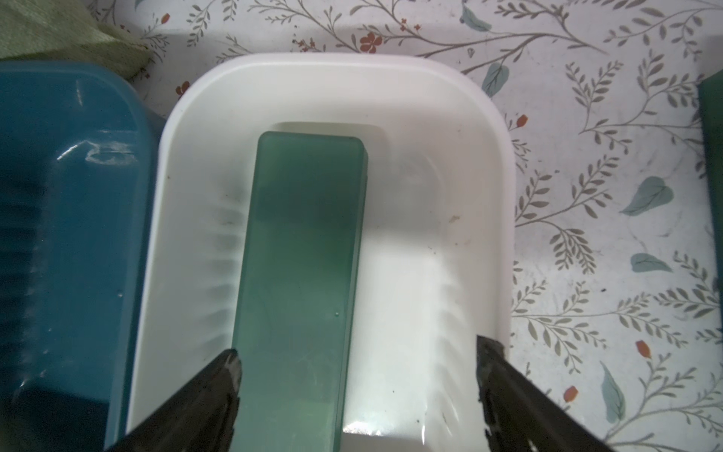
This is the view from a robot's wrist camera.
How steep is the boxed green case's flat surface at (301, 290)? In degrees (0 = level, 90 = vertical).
3°.
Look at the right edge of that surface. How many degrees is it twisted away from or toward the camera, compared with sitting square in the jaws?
2° toward.
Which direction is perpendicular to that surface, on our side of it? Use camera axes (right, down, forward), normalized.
[-0.03, -0.04, -1.00]
